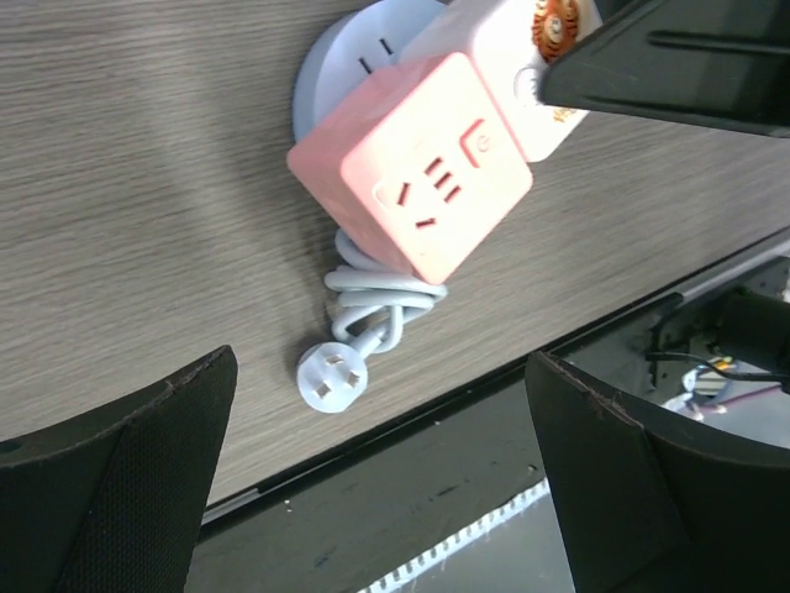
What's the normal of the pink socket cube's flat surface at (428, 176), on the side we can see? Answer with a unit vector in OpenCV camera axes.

x=0.45, y=0.28, z=-0.85

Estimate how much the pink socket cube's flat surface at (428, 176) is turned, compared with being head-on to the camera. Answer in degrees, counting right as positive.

31

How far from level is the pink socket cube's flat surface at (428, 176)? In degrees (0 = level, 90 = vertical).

2 degrees

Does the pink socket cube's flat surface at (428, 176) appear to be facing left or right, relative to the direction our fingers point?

Right

